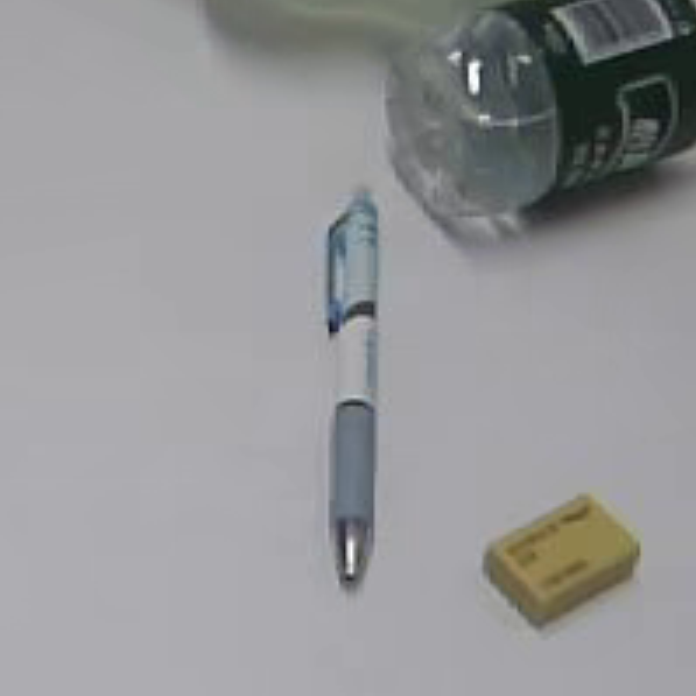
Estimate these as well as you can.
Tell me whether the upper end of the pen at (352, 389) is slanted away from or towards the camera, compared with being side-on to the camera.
away from the camera
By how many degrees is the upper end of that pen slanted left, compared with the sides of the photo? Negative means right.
1
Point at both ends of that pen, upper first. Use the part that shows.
(351, 190) and (355, 585)
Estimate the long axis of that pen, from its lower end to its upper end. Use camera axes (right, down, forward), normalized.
[-0.01, -0.69, 0.73]
